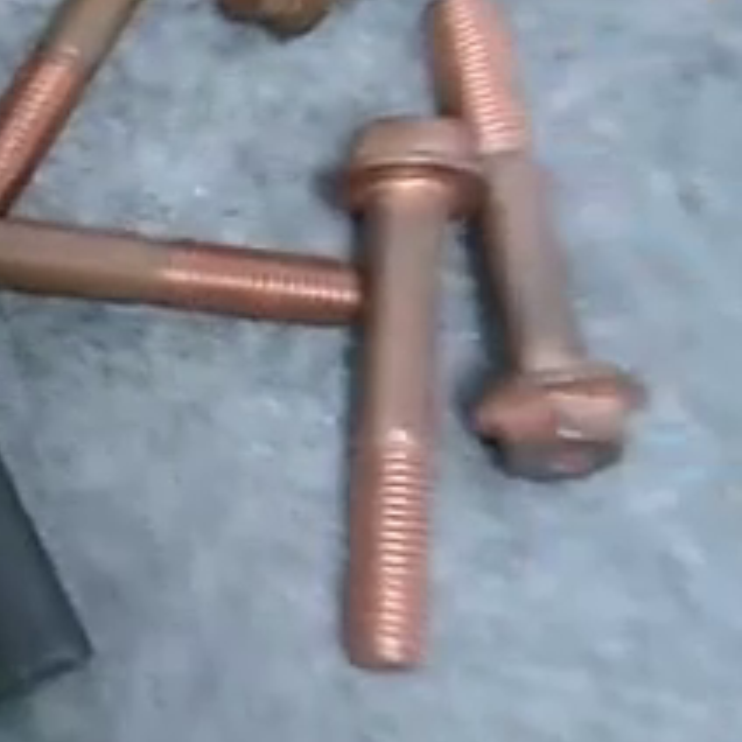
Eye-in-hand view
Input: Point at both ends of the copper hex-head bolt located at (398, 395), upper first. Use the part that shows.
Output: (412, 120) and (383, 671)
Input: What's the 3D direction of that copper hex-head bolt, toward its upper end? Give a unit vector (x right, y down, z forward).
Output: (0.05, -0.95, 0.32)
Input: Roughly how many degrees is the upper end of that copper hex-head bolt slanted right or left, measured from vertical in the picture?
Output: Right by 3°
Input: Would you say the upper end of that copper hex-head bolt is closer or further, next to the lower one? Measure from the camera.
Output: Further
